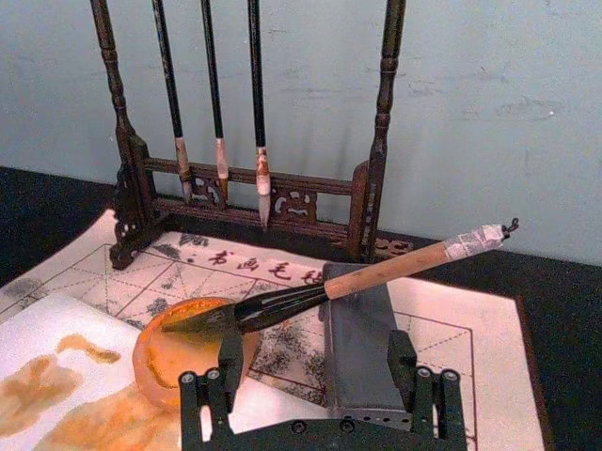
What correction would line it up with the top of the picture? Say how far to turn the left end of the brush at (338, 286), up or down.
turn it 17 degrees up
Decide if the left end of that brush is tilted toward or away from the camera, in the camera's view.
away from the camera
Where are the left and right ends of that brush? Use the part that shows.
(164, 340) and (521, 228)
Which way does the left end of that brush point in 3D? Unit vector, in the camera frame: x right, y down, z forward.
[-0.88, 0.34, 0.33]
